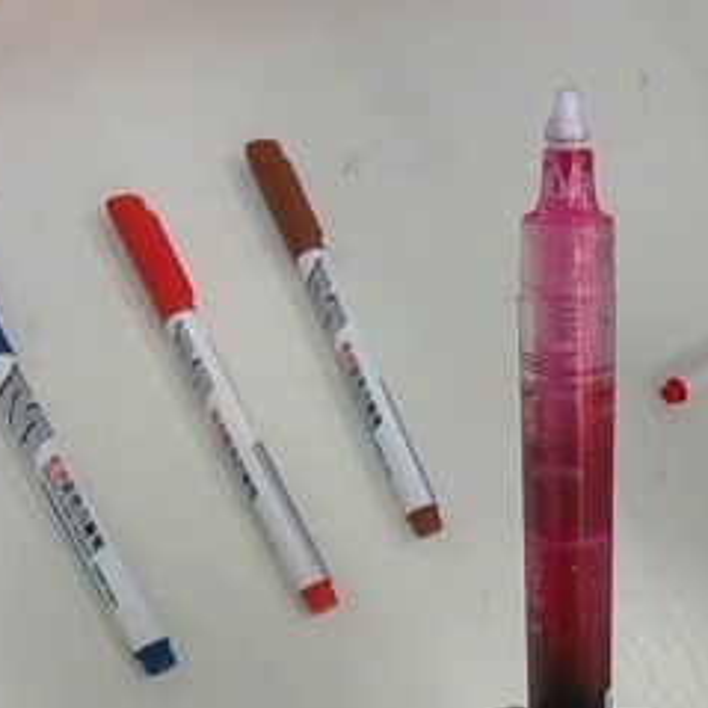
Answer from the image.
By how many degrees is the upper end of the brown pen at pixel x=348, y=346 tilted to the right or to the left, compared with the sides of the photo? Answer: To the left by 23°.
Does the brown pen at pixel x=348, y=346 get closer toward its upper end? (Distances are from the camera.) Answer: No.
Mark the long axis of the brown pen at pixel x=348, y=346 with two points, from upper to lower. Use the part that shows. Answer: x=259, y=140 and x=430, y=536
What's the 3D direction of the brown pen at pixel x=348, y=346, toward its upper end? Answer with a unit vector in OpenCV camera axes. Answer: (-0.36, -0.86, 0.37)
